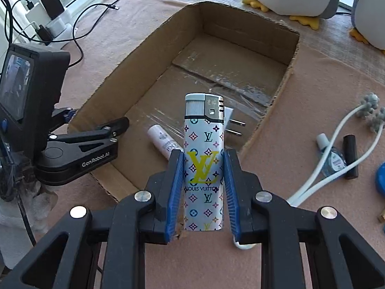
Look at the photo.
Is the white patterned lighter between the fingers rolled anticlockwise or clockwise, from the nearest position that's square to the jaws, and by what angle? clockwise by 2°
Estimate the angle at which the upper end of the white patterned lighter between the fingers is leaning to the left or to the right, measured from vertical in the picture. to the right by 2°
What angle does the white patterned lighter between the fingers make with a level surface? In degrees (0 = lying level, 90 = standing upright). 18°
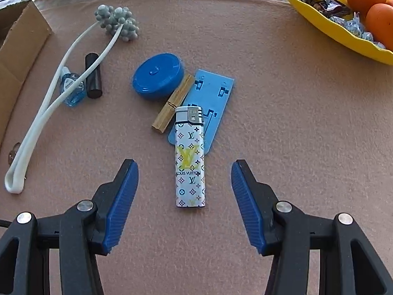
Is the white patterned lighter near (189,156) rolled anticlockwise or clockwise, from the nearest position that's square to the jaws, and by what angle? anticlockwise by 2°
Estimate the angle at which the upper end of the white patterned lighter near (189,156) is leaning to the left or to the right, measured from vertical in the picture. to the left by 2°
